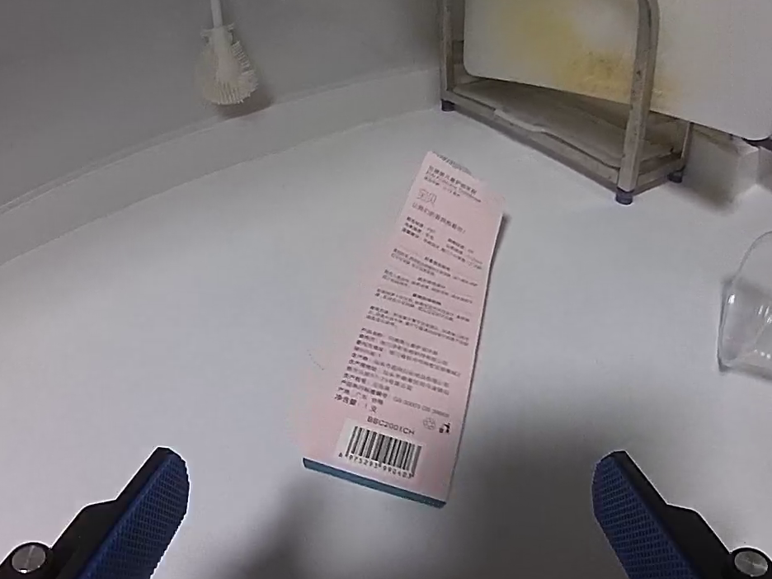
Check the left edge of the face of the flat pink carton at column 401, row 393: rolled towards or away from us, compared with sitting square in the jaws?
Towards

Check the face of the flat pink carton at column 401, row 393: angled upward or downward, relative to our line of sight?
Up

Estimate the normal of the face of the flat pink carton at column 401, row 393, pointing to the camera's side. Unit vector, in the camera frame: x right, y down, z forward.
x=0.18, y=-0.66, z=-0.73

